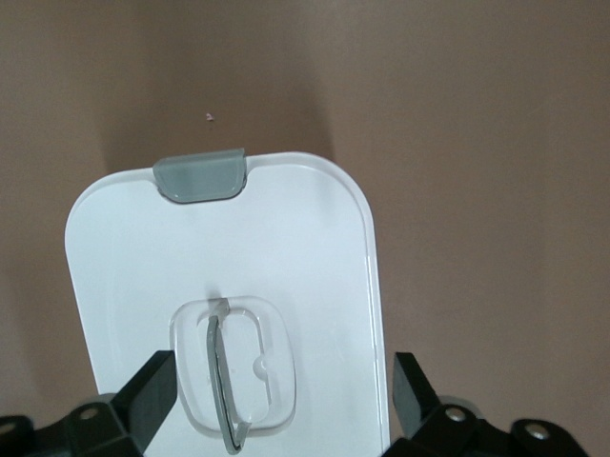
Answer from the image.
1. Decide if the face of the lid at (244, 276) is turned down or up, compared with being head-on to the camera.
Down.
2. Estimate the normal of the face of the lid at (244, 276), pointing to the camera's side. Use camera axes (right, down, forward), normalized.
x=-0.06, y=0.21, z=-0.98
